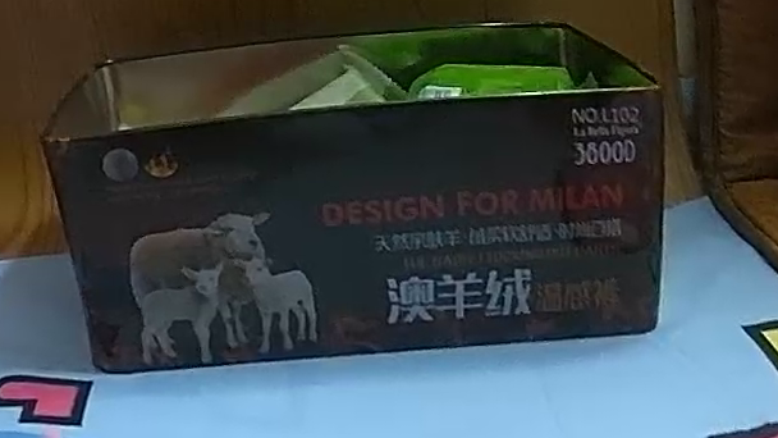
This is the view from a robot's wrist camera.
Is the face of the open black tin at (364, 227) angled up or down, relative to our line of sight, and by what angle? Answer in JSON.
{"direction": "down", "degrees": 21}
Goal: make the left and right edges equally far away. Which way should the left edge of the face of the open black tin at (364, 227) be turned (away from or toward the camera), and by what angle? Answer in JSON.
{"turn": "away", "degrees": 6}
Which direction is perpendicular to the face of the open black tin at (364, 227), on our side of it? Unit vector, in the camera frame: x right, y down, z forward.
[0.13, 0.35, -0.93]
